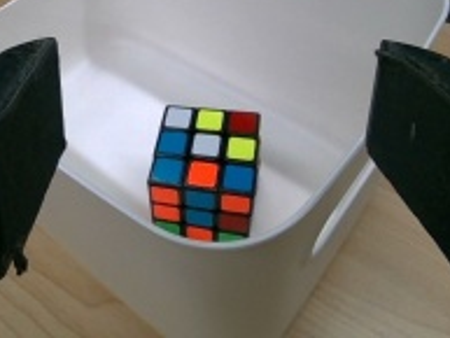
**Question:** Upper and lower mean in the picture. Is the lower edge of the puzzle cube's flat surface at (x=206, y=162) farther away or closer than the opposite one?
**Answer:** Closer.

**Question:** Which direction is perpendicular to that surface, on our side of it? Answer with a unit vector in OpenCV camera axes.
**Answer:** (0.02, -0.57, -0.82)

